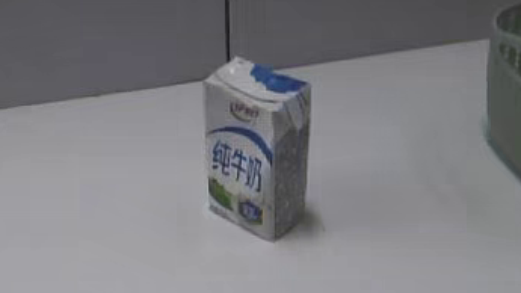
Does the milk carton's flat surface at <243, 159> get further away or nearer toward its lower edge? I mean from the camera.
Further away.
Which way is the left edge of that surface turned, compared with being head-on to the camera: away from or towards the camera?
Away.
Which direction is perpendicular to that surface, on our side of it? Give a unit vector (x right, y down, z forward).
[-0.65, 0.35, -0.67]
